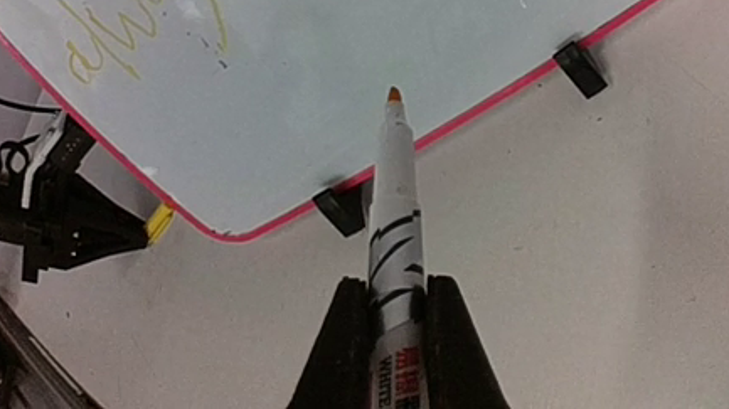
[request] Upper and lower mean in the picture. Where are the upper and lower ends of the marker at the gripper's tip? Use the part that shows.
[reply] [396, 88] and [395, 408]
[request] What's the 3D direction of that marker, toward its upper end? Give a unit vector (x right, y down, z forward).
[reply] (0.05, -0.73, 0.68)
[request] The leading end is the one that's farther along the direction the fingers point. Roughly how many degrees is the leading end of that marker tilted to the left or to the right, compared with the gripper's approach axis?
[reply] 0 deg.
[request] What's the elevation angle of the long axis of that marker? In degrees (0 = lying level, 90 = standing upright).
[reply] 22 deg.
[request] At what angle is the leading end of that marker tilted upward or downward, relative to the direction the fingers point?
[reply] Upward by 1 deg.
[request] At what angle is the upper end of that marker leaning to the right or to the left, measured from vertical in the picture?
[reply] 0 deg.
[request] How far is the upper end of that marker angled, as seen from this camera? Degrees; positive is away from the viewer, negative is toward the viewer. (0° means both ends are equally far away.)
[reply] 42
